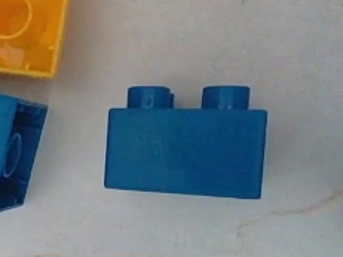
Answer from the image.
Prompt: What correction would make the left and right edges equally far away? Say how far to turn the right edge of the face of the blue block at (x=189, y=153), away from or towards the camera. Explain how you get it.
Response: Normal (right, down, forward): (-0.06, -0.03, -1.00)
Result: Turn it away from the camera by 2 degrees

